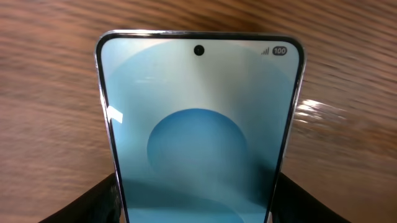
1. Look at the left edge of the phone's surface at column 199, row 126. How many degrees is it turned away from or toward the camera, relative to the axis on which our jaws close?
toward by 2°
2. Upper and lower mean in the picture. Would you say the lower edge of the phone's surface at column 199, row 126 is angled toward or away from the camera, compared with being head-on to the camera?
away
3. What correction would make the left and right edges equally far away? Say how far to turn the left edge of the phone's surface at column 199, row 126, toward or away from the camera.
turn it away from the camera by 2°
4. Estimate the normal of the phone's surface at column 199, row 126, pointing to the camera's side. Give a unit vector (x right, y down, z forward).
[0.03, 0.37, -0.93]
